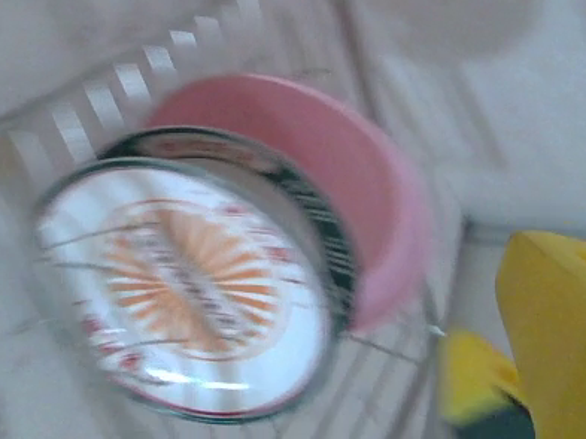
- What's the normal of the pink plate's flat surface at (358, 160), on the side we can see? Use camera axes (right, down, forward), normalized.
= [-0.24, 0.58, -0.78]
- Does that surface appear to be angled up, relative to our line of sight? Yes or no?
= No
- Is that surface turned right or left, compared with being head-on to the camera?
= Left
